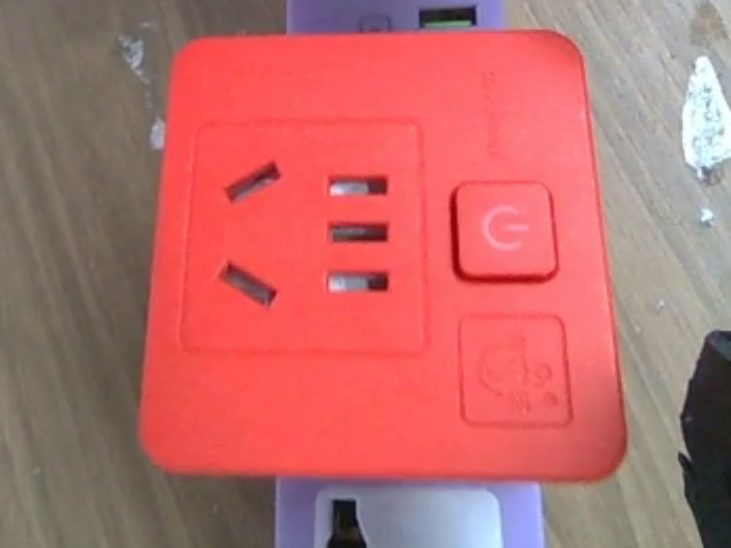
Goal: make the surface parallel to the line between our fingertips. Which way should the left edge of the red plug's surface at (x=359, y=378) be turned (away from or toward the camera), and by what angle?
turn it 6 degrees toward the camera
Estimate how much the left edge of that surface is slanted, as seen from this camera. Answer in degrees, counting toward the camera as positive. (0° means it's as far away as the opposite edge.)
-3
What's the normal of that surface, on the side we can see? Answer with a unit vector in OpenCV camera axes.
[-0.04, -0.18, -0.98]
